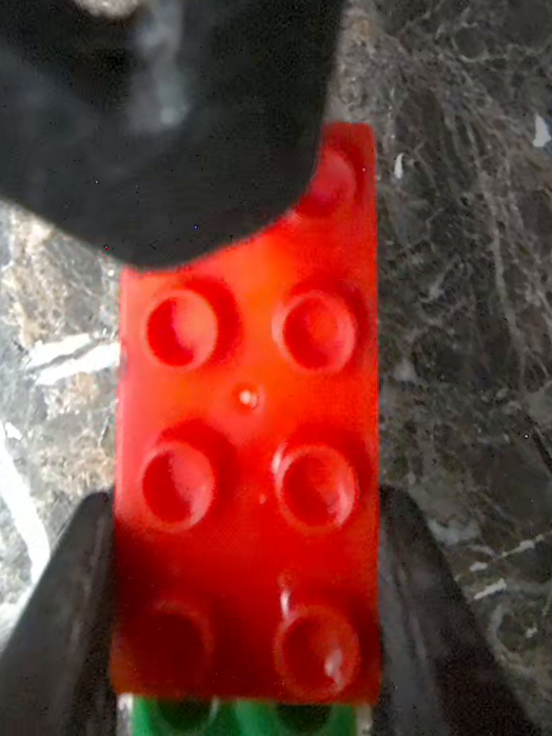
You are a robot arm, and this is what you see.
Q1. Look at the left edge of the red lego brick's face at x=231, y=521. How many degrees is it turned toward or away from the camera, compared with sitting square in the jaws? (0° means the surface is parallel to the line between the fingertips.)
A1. 4° away from the camera.

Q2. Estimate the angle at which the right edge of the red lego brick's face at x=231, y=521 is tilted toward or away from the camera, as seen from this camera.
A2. 4° toward the camera.

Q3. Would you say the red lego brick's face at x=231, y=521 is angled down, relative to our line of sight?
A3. Yes.

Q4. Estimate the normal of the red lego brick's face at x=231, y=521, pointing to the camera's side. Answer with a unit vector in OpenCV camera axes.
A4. [-0.01, 0.12, -0.99]

